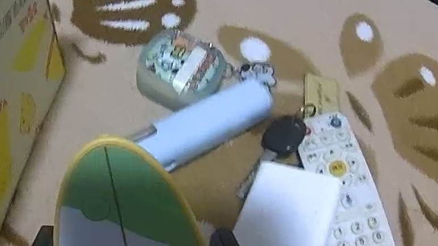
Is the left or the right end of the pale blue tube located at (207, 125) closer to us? The left end.
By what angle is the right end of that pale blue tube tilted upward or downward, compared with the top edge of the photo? 29 deg upward.
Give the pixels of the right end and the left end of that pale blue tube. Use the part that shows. (269, 90) and (144, 160)
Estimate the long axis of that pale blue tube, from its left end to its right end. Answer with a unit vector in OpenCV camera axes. x=0.77, y=-0.43, z=0.47
